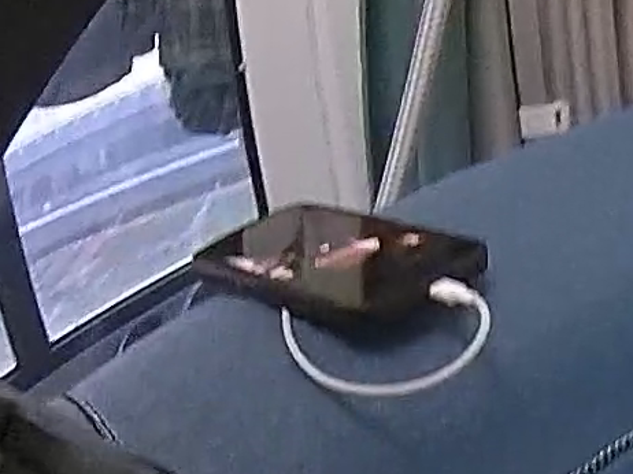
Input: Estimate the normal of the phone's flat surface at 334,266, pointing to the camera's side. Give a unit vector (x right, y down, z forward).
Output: x=-0.18, y=-0.93, z=-0.32
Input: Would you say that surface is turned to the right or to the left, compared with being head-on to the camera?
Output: left
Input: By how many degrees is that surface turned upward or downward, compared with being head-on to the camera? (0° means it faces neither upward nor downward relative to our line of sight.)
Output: 69° up
